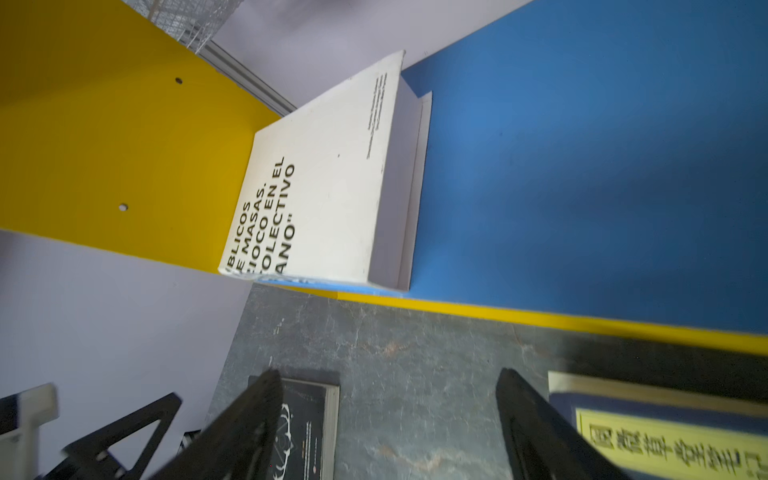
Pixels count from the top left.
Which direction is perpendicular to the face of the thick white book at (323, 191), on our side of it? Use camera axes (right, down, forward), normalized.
x=-0.62, y=-0.27, z=-0.74
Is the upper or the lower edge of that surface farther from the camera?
The upper edge
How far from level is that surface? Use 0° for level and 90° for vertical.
1 degree
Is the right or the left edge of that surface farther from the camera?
The left edge
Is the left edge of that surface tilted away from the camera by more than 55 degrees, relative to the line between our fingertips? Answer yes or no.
No
